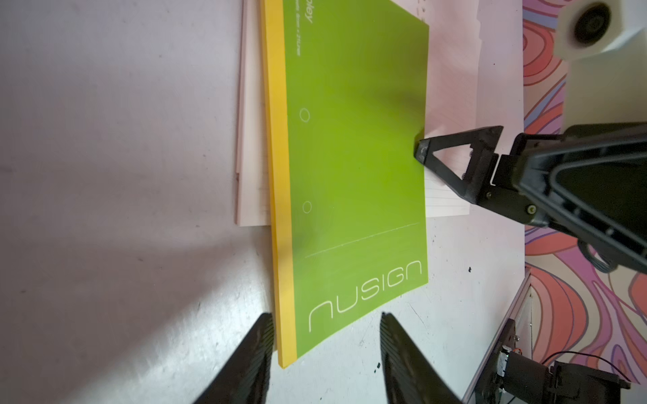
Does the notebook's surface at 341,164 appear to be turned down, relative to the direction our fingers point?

no

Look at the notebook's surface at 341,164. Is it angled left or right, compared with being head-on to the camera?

right

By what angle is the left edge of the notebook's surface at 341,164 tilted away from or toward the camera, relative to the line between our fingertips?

toward by 39°

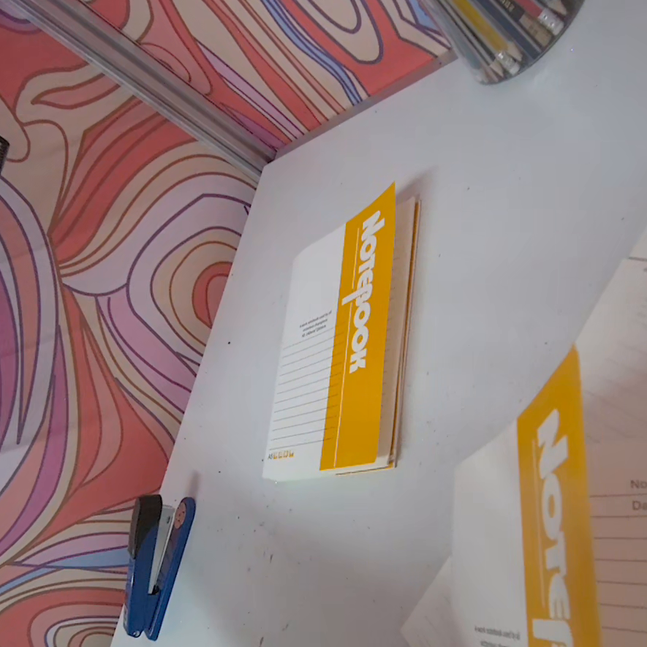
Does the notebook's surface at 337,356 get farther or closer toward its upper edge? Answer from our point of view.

farther

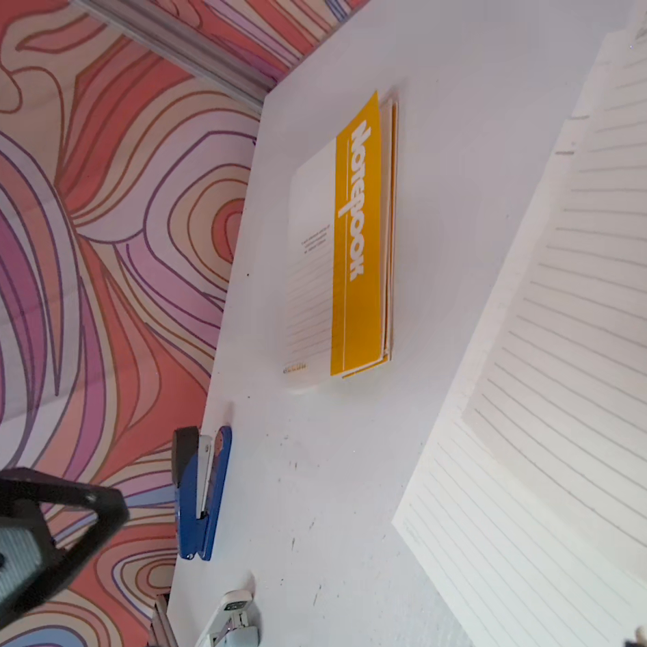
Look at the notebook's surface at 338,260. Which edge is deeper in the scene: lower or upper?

upper

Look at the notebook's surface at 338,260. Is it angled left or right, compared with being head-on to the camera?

left

